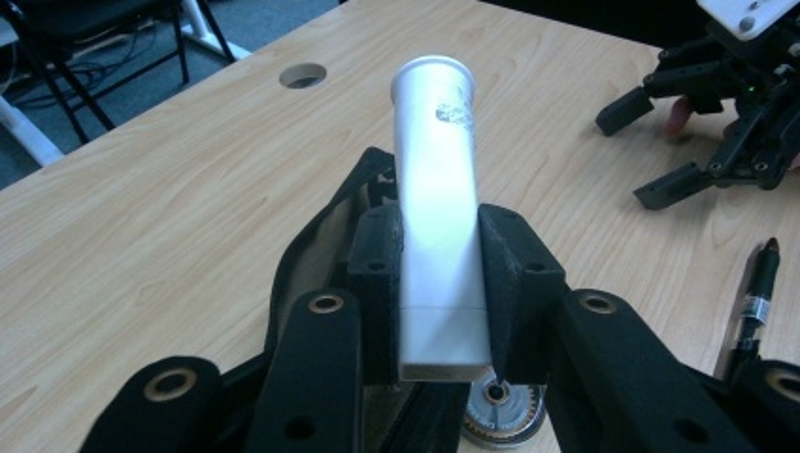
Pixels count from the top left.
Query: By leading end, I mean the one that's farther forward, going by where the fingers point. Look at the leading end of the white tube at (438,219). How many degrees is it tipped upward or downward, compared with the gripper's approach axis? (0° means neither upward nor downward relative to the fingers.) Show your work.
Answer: Ends: upper (426,55); lower (449,382)
Axis, lower to upper (right, down, forward): [-0.02, -0.88, 0.47]
Fingers: [0.00, -0.32, 0.95]
Result: upward by 44 degrees
